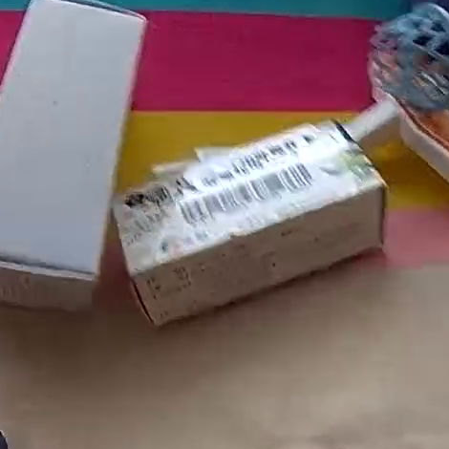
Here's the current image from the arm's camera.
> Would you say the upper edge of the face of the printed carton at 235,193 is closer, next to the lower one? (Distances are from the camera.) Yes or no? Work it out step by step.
Normal (right, down, forward): [-0.17, -0.63, -0.76]
Result: No.
